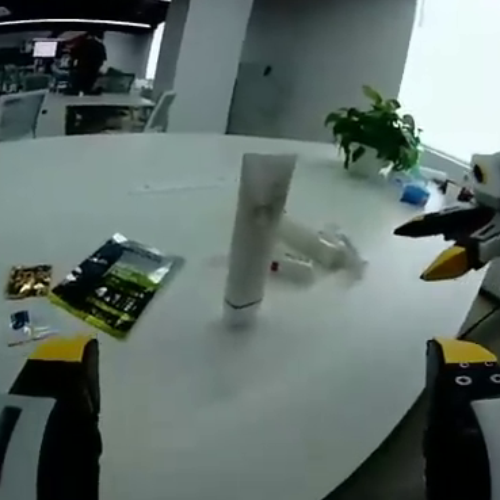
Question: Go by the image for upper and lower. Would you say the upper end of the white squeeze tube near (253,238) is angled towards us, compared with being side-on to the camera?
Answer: yes

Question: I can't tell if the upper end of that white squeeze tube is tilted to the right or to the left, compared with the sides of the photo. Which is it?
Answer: right

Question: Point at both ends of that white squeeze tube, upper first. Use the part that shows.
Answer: (269,149) and (238,326)

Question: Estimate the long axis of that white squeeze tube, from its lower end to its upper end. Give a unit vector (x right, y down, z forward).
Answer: (0.14, -0.85, -0.51)

